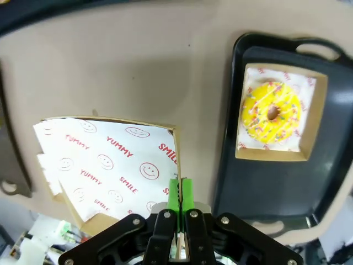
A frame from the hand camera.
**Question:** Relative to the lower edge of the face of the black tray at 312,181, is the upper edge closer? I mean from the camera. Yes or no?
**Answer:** yes

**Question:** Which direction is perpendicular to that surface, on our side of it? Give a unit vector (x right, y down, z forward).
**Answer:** [-0.10, 0.42, -0.90]

